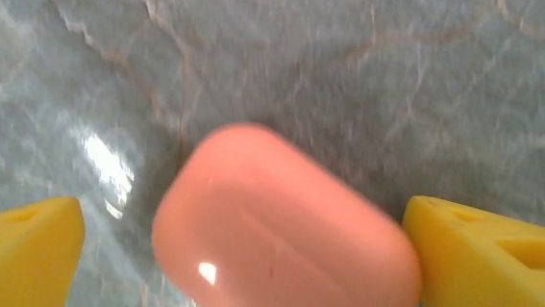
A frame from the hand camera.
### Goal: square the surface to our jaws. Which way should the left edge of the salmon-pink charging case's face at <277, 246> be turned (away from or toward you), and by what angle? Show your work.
Normal (right, down, forward): [-0.06, 0.16, -0.99]
Line between the fingertips: [1.00, -0.01, 0.08]
Result: Turn it 8° toward me

